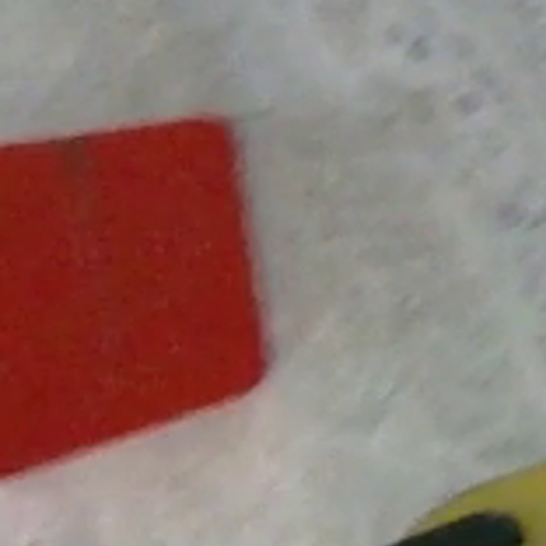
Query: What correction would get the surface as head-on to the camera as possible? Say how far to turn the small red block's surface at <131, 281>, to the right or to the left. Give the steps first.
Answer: Normal (right, down, forward): [0.65, -0.09, -0.76]
Result: Turn it left by 36°.
